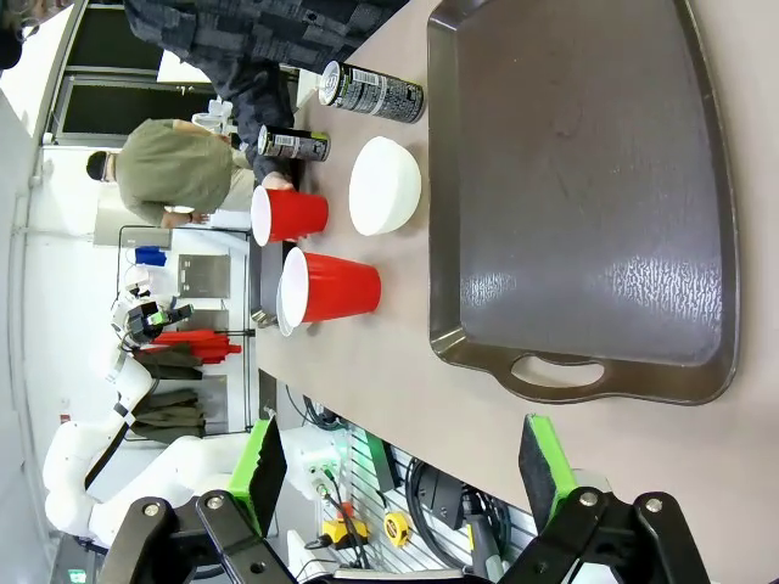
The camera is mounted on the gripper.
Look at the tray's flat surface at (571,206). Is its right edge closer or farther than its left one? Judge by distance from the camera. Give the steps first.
Normal (right, down, forward): (-0.86, -0.01, -0.51)
Result: Closer

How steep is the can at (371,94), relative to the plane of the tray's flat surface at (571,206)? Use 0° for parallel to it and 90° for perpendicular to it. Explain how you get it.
Ends: right (423,107); left (319,84)
Axis, left to right (right, down, forward): (0.89, 0.02, 0.46)
Other normal: (-0.86, -0.01, -0.51)
Result: 87 degrees

